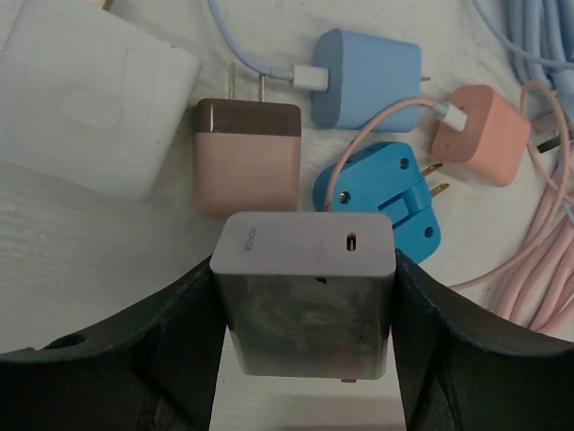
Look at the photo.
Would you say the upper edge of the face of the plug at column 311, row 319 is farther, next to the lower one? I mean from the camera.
nope
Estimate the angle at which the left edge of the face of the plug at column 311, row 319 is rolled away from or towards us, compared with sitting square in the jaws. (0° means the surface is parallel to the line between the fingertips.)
3 degrees away
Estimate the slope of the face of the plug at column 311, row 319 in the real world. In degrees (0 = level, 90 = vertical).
38 degrees
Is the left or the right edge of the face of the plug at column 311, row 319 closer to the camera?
right
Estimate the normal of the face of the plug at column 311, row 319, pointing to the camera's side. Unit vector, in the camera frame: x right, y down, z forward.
x=-0.14, y=0.62, z=-0.77
